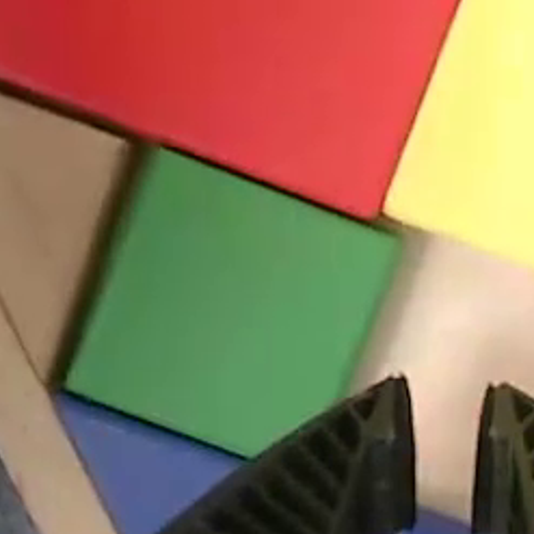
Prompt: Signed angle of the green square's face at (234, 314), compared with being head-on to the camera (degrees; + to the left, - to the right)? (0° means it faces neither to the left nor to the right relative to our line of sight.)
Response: 12

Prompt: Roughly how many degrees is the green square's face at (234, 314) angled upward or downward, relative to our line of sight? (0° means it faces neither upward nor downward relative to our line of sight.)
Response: 9 deg down.

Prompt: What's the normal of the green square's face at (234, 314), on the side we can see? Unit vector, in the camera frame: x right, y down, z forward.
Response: [-0.18, 0.11, -0.98]

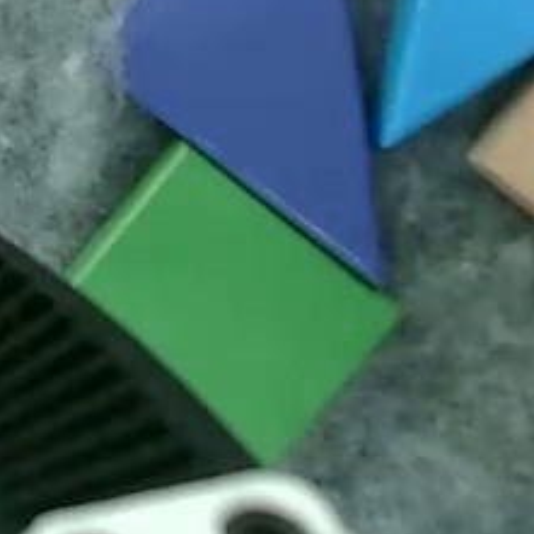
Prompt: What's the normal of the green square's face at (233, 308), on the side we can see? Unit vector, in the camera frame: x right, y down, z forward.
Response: [0.19, 0.19, -0.96]

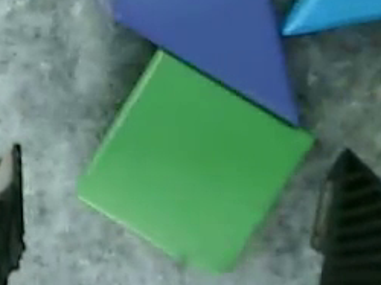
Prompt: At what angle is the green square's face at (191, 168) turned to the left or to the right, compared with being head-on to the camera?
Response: 2 deg right.

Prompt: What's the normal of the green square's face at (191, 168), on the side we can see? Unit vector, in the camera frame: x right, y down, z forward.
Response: [0.03, 0.24, -0.97]

